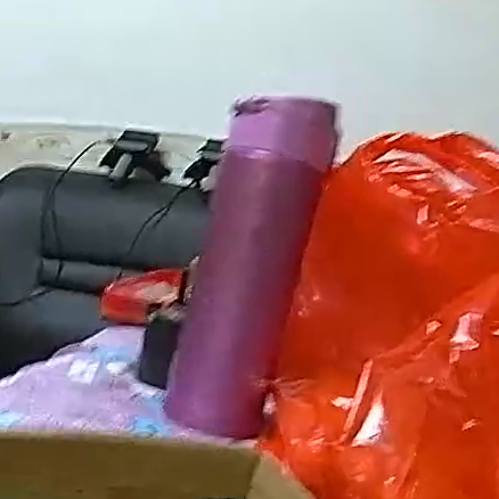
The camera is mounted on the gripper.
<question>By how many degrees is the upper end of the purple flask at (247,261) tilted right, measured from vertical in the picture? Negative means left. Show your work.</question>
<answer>Ends: upper (288,90); lower (204,434)
Result: 14</answer>
